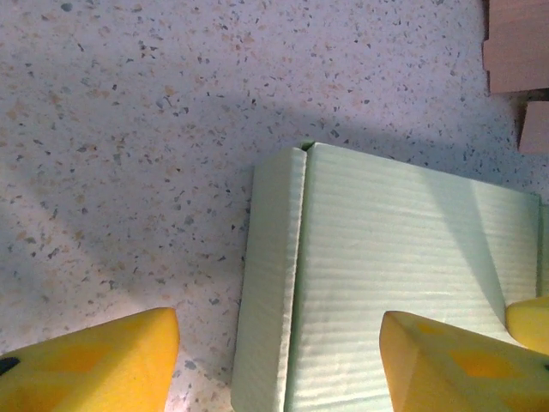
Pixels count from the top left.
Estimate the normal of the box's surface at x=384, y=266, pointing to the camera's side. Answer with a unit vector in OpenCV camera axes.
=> x=0.43, y=-0.04, z=-0.90
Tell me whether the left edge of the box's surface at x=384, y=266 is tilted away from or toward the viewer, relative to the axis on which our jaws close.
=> toward
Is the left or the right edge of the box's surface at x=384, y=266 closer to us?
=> left
